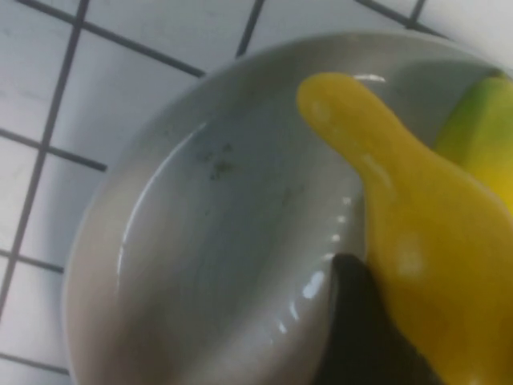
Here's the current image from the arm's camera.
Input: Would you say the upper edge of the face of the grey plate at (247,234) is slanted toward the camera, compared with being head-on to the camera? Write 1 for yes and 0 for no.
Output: 1
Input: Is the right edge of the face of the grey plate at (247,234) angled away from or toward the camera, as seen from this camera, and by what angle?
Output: Away by 8 degrees.
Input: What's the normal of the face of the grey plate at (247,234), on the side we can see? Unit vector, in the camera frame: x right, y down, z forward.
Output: [0.14, 0.28, -0.95]
